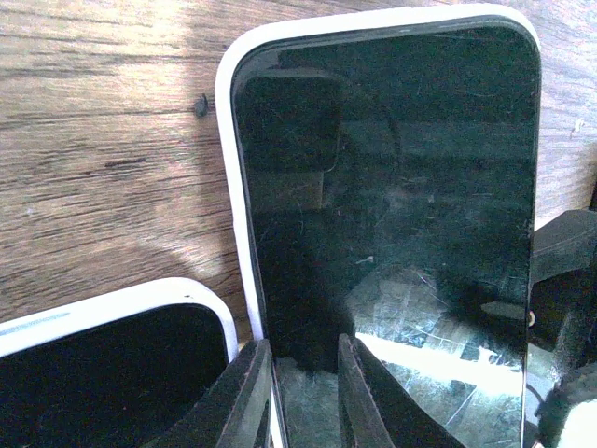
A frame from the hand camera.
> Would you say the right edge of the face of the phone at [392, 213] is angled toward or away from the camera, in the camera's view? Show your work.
Normal (right, down, forward): (0.20, 0.25, -0.95)
Result: Away.
